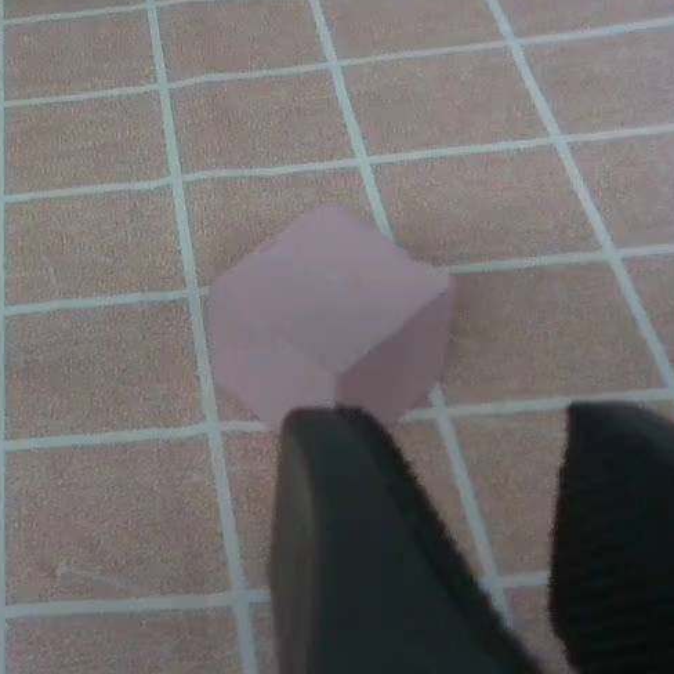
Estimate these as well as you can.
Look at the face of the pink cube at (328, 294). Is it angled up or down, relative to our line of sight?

up

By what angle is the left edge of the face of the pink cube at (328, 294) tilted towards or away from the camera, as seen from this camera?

3° towards the camera

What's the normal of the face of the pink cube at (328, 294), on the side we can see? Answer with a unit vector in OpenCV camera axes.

[0.05, -0.62, -0.78]

